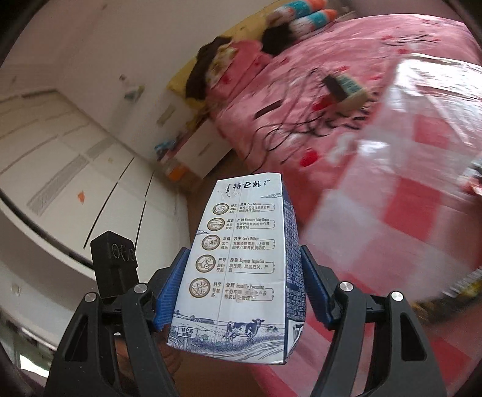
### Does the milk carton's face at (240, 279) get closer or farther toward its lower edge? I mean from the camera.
Closer.

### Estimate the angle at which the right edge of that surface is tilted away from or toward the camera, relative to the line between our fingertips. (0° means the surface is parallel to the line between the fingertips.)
14 deg toward.

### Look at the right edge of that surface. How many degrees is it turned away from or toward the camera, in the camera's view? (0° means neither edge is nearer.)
16 deg toward.

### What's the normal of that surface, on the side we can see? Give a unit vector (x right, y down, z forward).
(-0.25, -0.73, -0.63)

